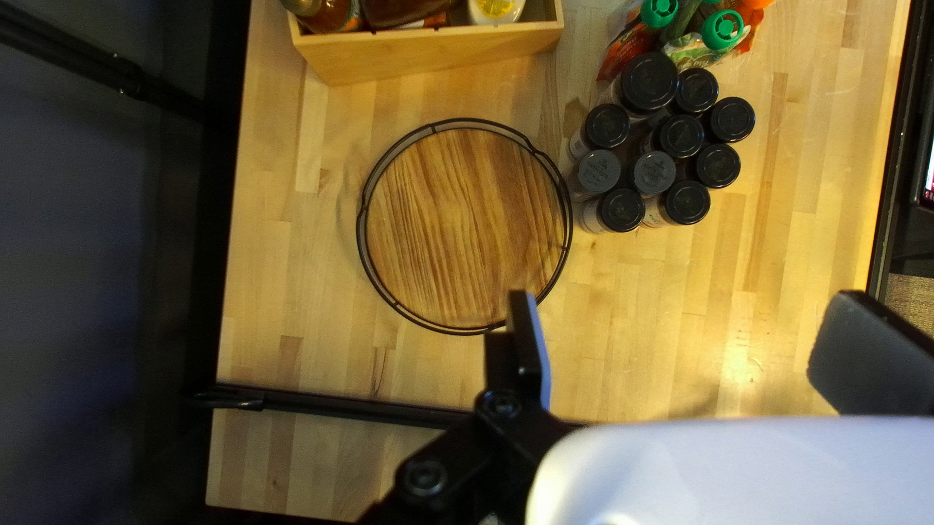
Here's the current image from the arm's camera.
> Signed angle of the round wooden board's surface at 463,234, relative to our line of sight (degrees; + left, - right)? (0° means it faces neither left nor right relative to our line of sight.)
1
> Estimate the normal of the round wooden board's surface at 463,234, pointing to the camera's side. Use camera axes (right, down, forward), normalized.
(-0.02, 0.03, -1.00)
